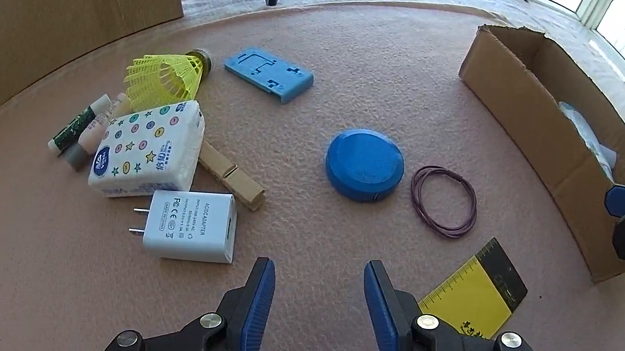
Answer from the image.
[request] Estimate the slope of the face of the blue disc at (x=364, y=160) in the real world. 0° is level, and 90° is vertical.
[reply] 1°.
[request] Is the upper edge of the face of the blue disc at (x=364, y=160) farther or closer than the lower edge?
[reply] Farther.
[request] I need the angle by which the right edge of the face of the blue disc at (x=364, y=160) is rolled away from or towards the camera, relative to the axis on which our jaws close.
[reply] Away by 4°.
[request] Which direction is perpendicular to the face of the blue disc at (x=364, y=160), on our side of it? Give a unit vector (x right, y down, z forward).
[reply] x=0.07, y=-0.52, z=-0.85
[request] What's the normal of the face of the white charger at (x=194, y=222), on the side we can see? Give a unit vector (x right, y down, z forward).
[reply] x=0.09, y=-0.52, z=-0.85
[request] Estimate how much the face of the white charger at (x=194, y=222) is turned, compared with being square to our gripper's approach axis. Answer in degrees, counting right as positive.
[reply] 8
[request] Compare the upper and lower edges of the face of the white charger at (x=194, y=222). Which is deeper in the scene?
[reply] Upper.
